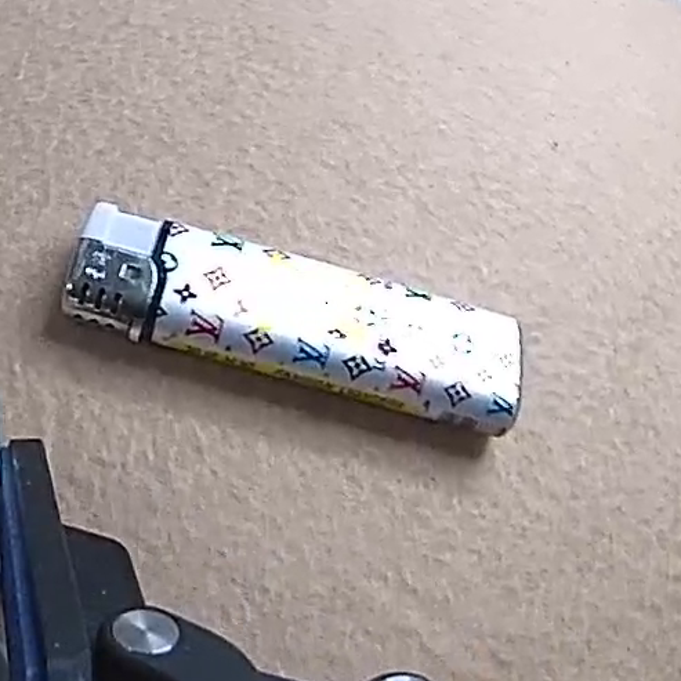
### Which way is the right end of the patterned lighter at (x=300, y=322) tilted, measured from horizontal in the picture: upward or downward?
down

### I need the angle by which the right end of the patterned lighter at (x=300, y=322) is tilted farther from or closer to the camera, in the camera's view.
farther by 7°

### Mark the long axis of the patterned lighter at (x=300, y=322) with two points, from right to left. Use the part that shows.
(x=525, y=387) and (x=72, y=258)

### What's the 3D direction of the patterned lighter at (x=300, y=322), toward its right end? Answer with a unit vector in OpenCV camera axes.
x=0.95, y=0.27, z=0.16

